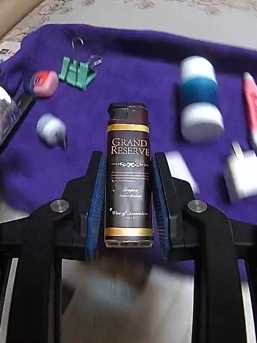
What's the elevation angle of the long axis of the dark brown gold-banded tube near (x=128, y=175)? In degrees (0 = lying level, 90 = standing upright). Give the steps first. Ends: lower (x=128, y=247); upper (x=128, y=103)
Axis, upper to lower (right, down, forward): x=0.00, y=0.96, z=-0.28
Up: x=-0.14, y=-0.40, z=-0.90
Result: 8 degrees
